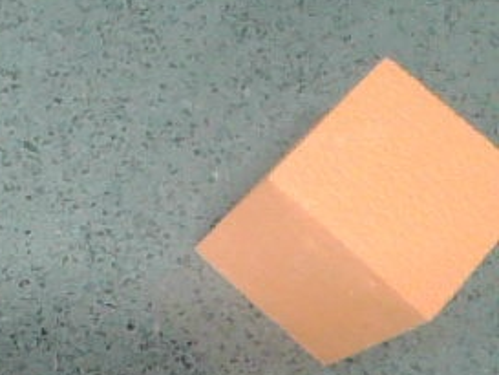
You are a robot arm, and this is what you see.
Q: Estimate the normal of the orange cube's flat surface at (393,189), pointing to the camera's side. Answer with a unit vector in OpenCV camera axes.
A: x=0.38, y=-0.38, z=-0.84
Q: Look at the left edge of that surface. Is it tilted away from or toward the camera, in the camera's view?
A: toward
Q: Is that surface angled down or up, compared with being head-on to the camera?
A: up
